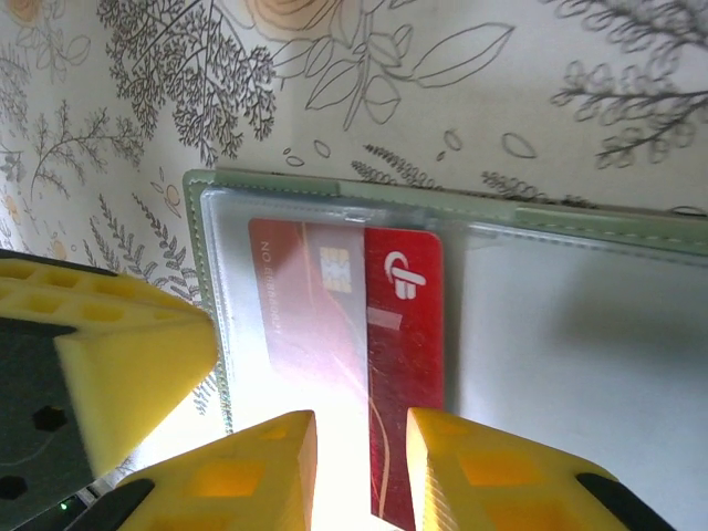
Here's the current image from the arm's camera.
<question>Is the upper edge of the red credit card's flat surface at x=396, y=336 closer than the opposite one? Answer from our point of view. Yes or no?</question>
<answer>yes</answer>
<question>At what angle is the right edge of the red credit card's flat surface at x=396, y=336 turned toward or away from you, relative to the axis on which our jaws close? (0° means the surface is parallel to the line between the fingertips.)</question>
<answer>30 deg toward me</answer>
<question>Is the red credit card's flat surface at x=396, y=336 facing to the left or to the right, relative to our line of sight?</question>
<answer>to the left</answer>
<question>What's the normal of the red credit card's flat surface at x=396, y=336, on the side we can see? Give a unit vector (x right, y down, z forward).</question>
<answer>[-0.50, 0.34, -0.80]</answer>
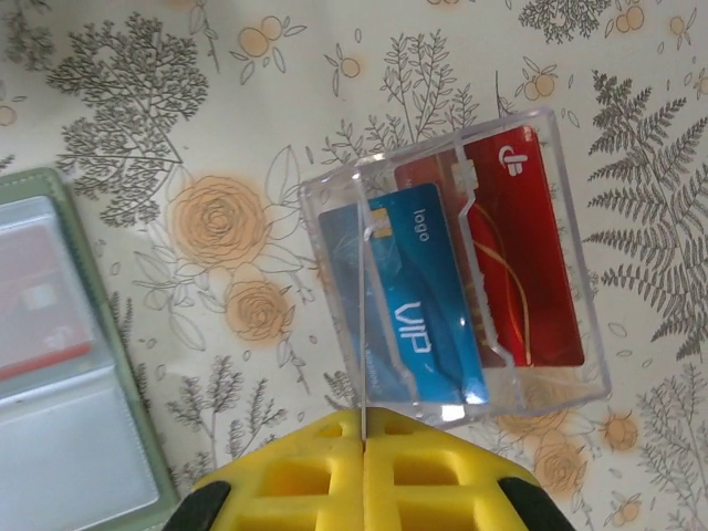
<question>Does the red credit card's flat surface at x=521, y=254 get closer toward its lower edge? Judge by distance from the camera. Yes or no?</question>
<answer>no</answer>
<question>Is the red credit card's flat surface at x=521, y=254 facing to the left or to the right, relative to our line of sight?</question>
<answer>to the left</answer>
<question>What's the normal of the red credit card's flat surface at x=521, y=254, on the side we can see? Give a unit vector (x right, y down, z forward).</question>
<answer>[-0.54, 0.24, -0.80]</answer>
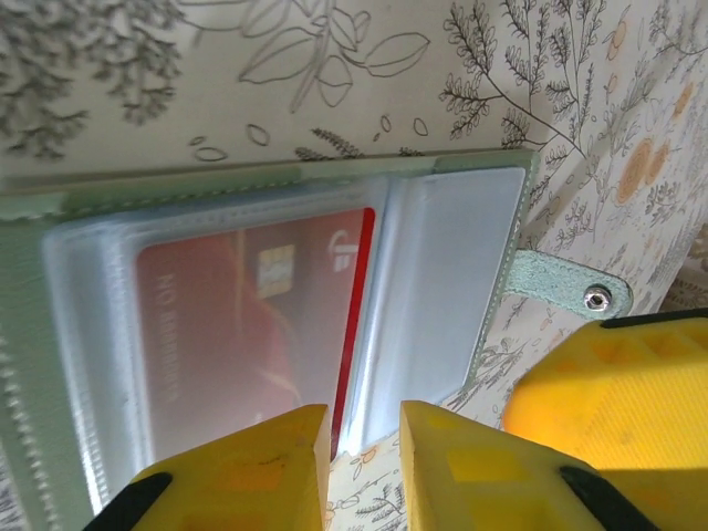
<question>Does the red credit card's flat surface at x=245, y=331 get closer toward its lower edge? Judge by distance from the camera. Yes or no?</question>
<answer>no</answer>
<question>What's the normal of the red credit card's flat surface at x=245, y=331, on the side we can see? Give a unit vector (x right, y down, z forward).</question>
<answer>[0.65, 0.39, -0.65]</answer>
